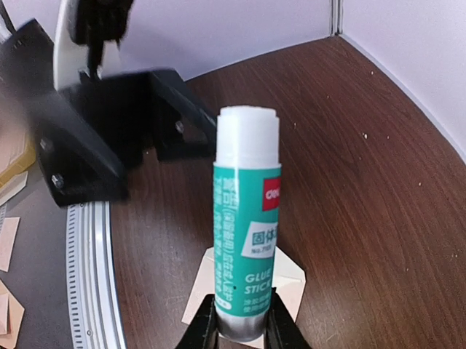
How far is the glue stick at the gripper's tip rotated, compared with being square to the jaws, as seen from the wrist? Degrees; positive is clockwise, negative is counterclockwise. 3
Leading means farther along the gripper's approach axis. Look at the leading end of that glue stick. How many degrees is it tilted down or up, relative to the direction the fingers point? Up by 74°.
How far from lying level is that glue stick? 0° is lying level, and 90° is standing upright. 38°.
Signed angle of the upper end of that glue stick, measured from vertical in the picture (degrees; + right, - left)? 3
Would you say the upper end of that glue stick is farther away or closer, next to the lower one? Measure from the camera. Closer.
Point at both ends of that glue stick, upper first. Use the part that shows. [250, 106] and [239, 341]
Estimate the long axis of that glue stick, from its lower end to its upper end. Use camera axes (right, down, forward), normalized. [0.03, -0.99, -0.14]
